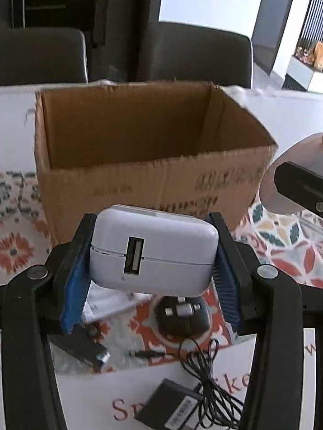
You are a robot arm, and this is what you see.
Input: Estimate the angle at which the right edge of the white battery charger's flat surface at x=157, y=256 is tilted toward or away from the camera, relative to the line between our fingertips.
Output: 3 deg away from the camera
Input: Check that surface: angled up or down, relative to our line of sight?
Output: down
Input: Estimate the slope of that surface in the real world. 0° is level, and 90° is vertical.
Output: 43 deg
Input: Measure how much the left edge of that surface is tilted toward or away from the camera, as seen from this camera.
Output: 5 deg toward the camera
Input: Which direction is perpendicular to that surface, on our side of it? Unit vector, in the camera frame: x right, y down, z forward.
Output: (0.10, 0.10, -0.99)
